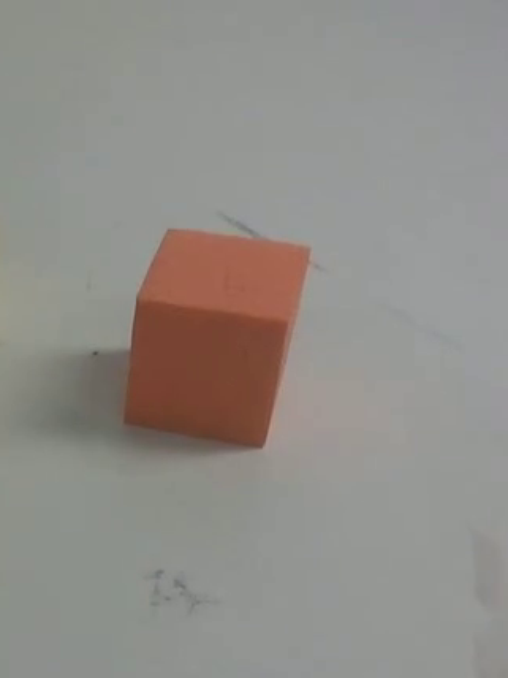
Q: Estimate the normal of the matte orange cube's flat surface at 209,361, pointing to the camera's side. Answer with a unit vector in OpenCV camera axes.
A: x=-0.14, y=0.53, z=-0.84
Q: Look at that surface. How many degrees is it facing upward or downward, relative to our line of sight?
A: Down by 33°.
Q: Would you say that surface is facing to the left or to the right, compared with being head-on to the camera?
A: Left.
